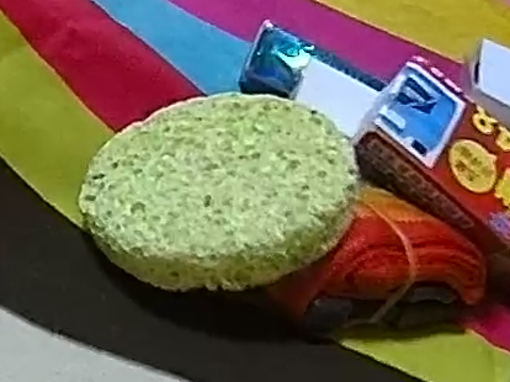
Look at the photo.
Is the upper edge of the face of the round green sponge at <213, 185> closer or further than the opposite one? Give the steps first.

Normal (right, down, forward): (-0.15, -0.78, -0.60)
Result: further

